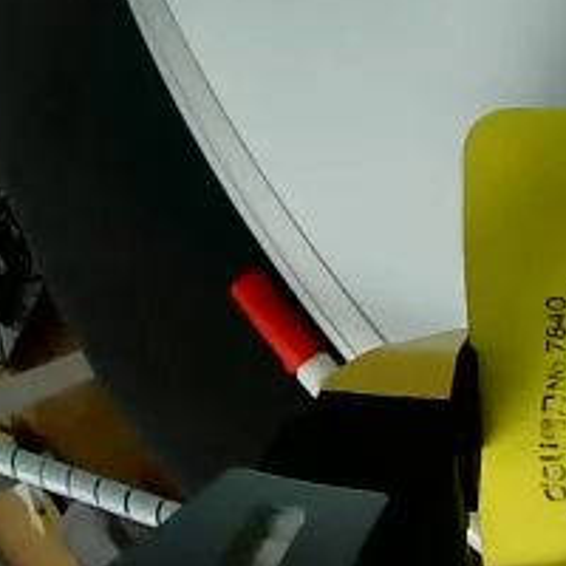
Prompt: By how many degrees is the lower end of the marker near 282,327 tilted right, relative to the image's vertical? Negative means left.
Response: 39

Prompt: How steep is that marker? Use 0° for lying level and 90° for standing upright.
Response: 2°

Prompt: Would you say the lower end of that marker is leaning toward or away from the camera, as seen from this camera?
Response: toward the camera

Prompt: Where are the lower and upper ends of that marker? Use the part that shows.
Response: 326,379 and 241,273

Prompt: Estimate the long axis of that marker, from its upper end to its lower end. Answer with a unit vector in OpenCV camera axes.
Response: [0.60, 0.77, -0.20]

